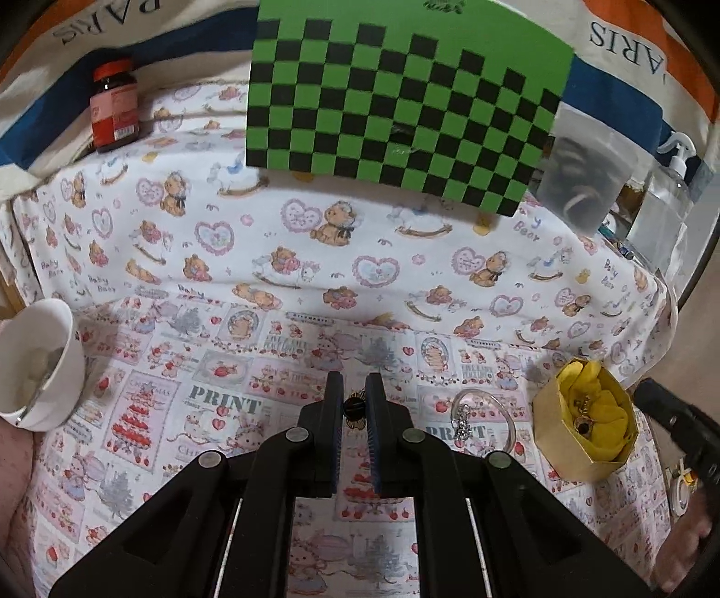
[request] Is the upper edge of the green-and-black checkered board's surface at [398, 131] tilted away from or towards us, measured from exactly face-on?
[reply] Towards.
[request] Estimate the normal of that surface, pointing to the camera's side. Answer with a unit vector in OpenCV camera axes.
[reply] x=-0.02, y=0.71, z=-0.71
